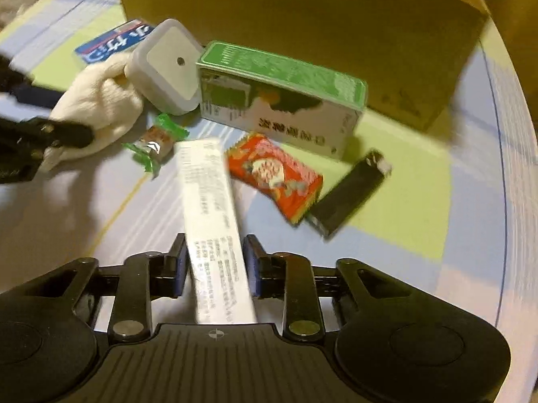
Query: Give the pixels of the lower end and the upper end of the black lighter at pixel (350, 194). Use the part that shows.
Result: (314, 231) and (383, 156)
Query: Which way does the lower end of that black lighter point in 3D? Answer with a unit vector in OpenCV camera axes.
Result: (-0.71, 0.60, -0.37)
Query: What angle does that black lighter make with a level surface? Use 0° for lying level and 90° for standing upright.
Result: 0 deg.
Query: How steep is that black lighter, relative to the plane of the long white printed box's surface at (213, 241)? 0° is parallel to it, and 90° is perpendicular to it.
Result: 1 deg.
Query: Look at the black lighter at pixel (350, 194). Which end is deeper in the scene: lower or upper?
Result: The upper end.
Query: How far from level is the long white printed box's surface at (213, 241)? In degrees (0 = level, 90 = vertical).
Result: 1 deg.
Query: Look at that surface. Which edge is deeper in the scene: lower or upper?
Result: The upper edge.
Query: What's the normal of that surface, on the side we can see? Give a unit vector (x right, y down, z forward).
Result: (0.09, -0.41, -0.91)
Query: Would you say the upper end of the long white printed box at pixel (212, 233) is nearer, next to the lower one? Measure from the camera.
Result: No.
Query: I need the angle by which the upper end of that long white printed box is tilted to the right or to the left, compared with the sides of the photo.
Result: 9 deg to the left.
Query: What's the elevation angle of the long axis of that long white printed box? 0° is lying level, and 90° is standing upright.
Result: 1 deg.
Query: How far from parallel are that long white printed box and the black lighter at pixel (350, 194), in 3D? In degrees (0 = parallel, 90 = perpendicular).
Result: 59 deg.
